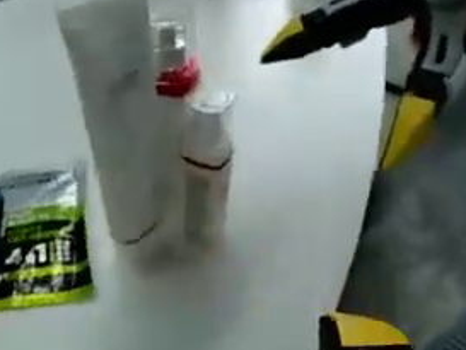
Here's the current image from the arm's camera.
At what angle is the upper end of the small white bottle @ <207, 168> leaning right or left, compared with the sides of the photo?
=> right by 2 deg
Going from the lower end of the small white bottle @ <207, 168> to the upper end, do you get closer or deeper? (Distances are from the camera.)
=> closer
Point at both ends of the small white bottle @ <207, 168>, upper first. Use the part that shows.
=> <208, 91> and <203, 244>
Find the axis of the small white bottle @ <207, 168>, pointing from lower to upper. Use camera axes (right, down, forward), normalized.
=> (0.07, -0.78, -0.62)
